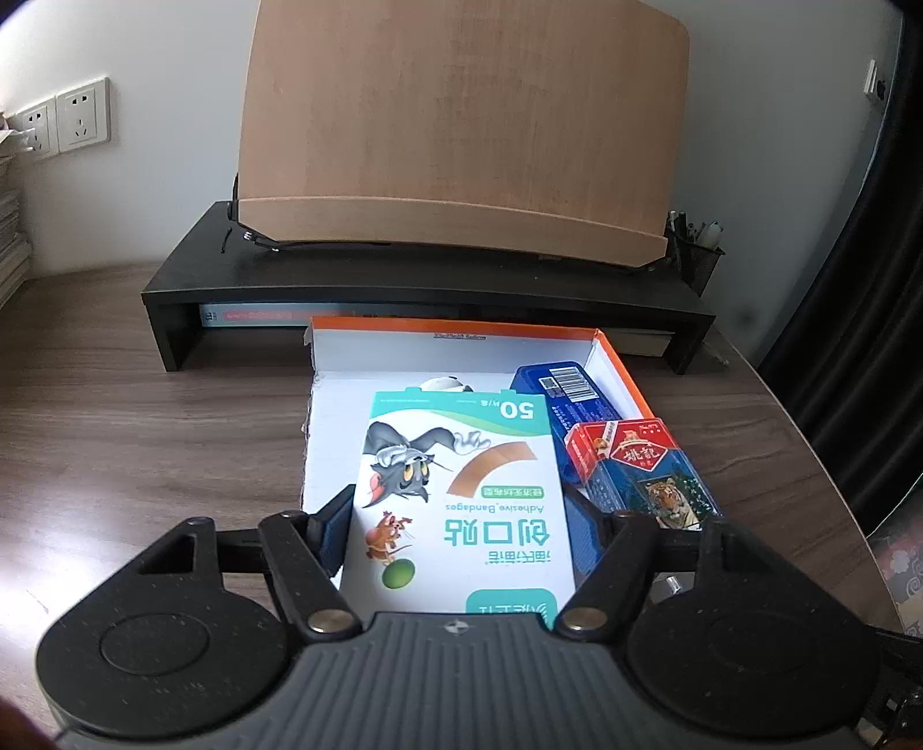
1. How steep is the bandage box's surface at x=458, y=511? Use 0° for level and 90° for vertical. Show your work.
Normal (right, down, forward): x=0.03, y=-0.74, z=-0.68
Up: x=0.16, y=-0.74, z=-0.65
Result: 8°.
